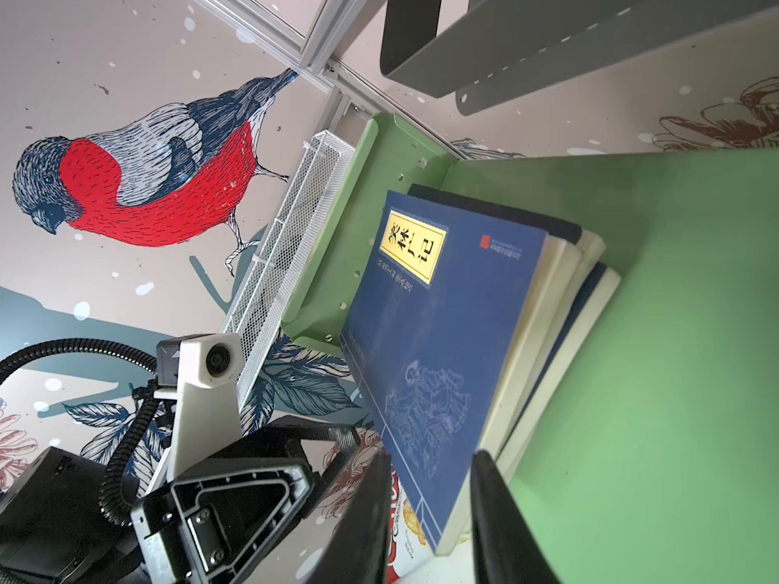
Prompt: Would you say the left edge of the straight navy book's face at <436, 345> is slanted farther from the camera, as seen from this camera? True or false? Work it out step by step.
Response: Normal (right, down, forward): x=-0.89, y=-0.22, z=-0.39
Result: true

